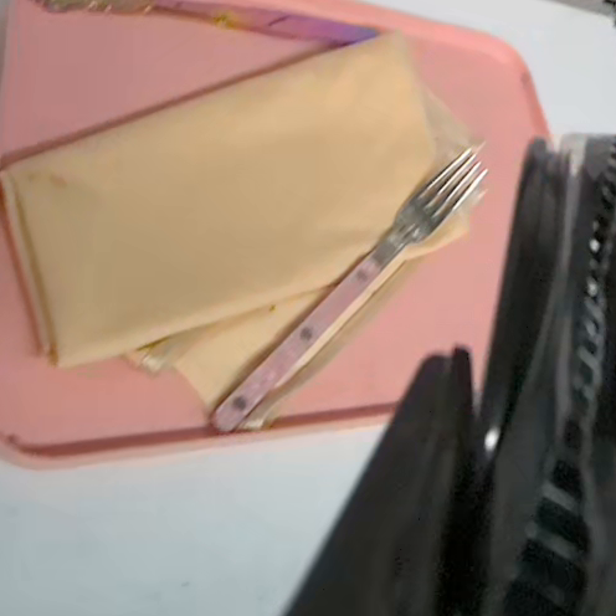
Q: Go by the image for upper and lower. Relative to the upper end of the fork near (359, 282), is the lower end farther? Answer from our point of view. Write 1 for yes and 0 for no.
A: 0
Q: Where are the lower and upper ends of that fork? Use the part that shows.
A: (217, 432) and (479, 154)
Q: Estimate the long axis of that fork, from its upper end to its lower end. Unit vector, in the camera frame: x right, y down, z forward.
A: [-0.59, 0.54, -0.61]
